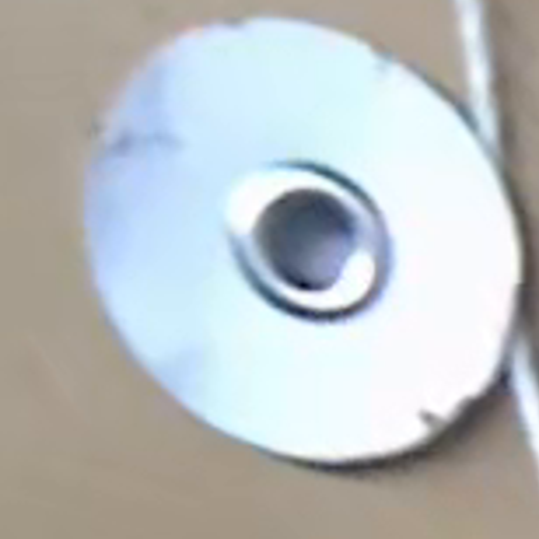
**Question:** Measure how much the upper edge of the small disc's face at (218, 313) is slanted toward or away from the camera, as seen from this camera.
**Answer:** 3 deg away from the camera.

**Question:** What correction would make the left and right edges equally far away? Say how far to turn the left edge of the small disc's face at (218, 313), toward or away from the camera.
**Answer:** Turn it 18 deg toward the camera.

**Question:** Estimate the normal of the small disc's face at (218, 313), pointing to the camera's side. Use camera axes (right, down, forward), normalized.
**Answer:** [-0.30, -0.07, -0.95]

